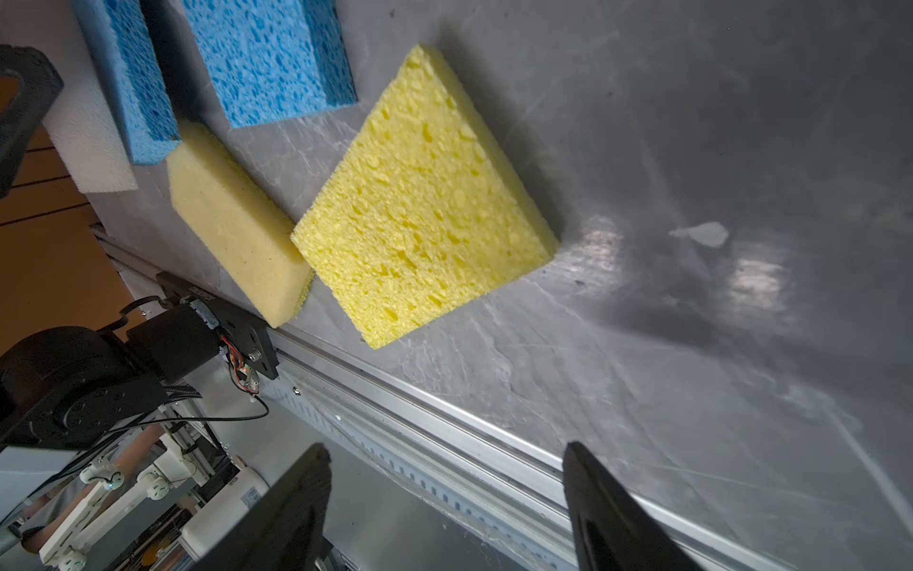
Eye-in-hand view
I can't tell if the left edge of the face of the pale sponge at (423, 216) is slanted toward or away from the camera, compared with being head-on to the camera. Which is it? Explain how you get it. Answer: Normal (right, down, forward): [-0.48, 0.47, -0.74]
Result: away
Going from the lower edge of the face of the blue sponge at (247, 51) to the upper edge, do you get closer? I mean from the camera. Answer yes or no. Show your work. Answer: Normal (right, down, forward): [-0.49, 0.48, -0.73]
Result: yes
